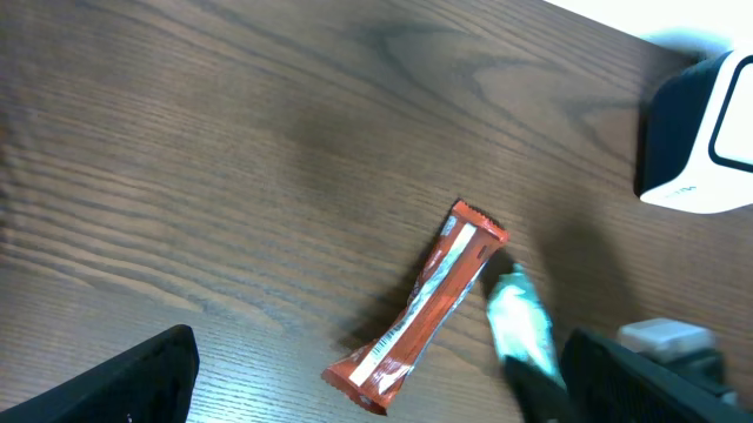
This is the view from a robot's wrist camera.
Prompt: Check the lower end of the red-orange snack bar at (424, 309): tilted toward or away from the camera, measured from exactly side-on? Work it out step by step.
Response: Ends: lower (356, 408); upper (487, 217)
Axis, upper to lower (right, down, forward): (-0.60, 0.72, -0.36)
Result: Toward the camera.

